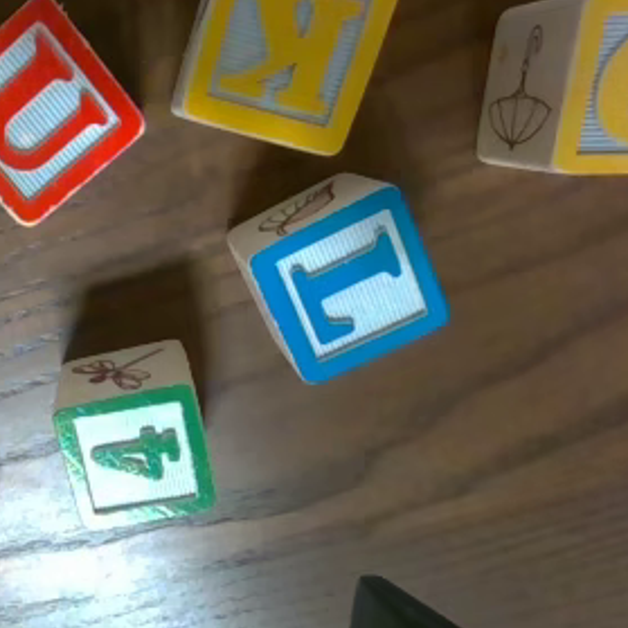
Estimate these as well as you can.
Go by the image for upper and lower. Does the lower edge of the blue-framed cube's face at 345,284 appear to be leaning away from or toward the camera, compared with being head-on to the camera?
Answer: Away.
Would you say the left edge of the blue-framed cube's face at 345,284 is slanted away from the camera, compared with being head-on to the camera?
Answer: No.
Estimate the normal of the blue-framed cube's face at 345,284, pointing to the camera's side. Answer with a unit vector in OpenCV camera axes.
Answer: (0.25, 0.25, -0.94)
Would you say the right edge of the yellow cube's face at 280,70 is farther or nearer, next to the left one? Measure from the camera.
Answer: Farther.
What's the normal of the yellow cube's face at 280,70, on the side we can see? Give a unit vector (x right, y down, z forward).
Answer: (0.24, 0.25, -0.94)
